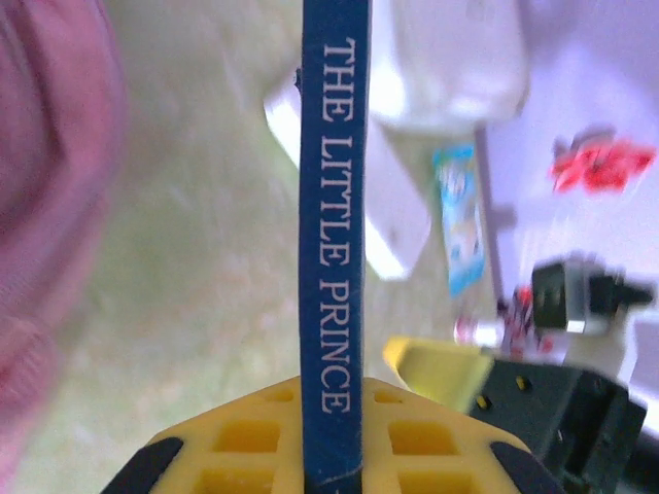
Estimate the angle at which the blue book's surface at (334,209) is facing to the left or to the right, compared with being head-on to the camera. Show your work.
Normal (right, down, forward): x=0.01, y=0.06, z=-1.00
Result: 2° right.
